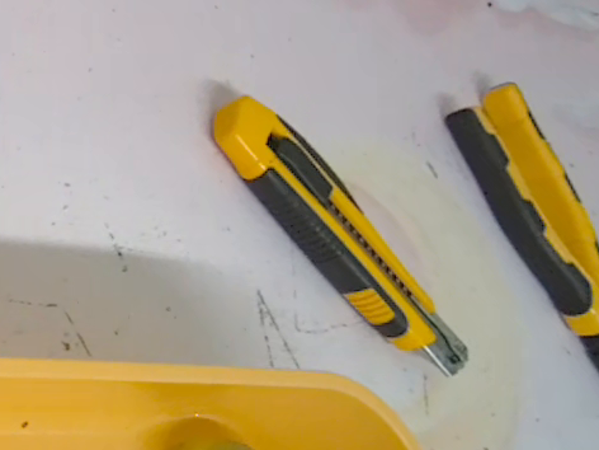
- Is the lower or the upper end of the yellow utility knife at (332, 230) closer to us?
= upper
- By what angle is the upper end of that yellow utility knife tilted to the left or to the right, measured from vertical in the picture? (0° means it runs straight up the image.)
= 40° left
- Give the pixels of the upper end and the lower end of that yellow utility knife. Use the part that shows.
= (227, 104) and (451, 374)
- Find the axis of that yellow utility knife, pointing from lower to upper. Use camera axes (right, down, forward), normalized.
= x=-0.54, y=-0.73, z=-0.42
